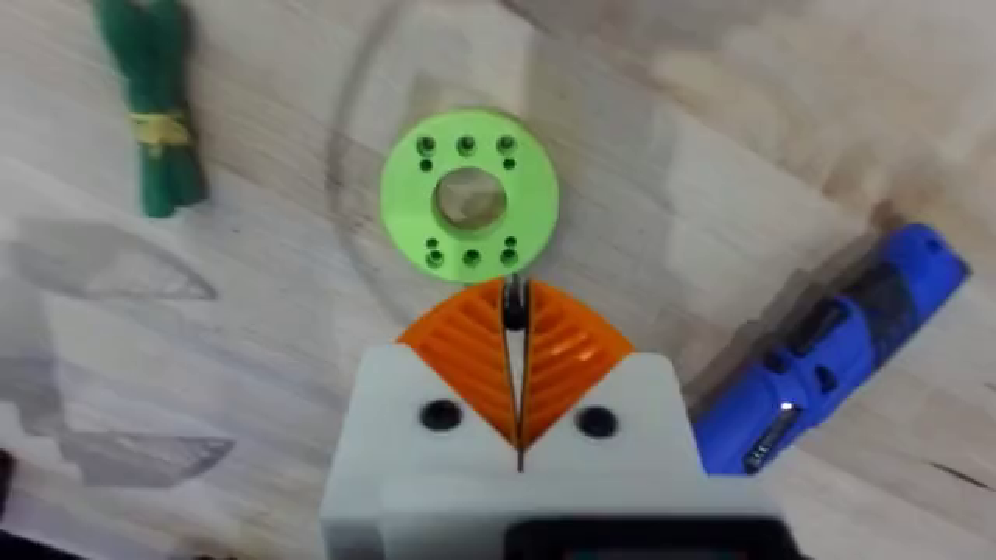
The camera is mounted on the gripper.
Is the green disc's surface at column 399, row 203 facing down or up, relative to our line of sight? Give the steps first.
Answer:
Normal (right, down, forward): (0.00, 0.42, -0.91)
Result: Down
